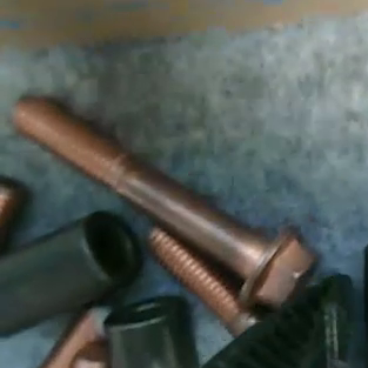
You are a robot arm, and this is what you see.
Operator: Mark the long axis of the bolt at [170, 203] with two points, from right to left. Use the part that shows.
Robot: [298, 286] and [16, 102]
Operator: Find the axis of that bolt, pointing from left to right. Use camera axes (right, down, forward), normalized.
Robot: x=0.76, y=0.53, z=-0.37
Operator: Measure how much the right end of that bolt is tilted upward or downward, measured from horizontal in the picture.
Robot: 33° down
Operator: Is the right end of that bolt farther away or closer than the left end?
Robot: closer
